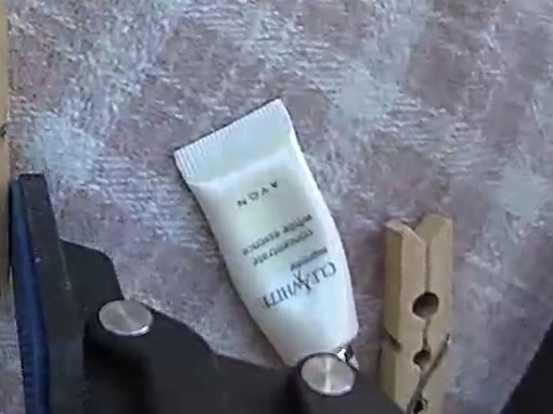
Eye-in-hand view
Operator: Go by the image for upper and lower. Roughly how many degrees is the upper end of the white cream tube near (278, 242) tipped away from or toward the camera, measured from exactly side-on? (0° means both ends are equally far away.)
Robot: toward by 6 deg
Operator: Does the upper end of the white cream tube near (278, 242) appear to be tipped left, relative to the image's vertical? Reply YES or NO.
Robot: YES
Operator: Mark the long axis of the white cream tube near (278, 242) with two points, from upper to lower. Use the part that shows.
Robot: (224, 126) and (327, 359)
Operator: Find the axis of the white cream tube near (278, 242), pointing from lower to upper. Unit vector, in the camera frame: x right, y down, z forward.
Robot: [-0.44, -0.90, -0.06]
